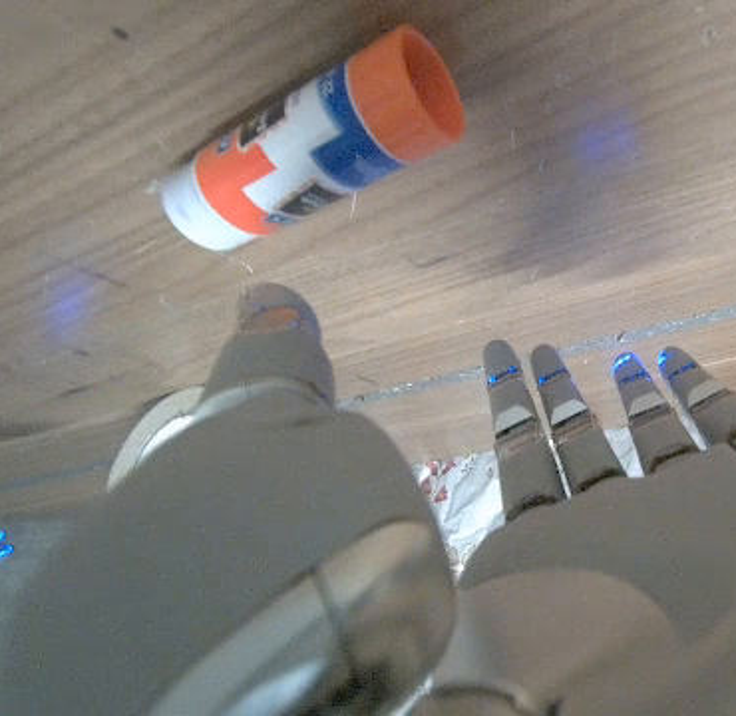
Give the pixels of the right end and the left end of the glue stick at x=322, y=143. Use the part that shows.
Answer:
x=448, y=71 and x=177, y=225
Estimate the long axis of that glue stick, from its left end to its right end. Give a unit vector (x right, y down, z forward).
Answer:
x=0.70, y=-0.27, z=-0.66
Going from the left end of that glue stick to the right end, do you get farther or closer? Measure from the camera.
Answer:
closer
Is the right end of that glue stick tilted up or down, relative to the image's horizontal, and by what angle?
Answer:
30° up
